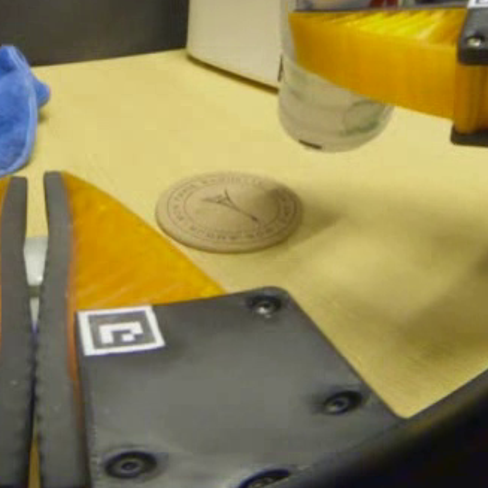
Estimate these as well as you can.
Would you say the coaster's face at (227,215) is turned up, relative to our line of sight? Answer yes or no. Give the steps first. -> Normal (right, down, forward): (0.12, -0.73, -0.67)
Result: yes
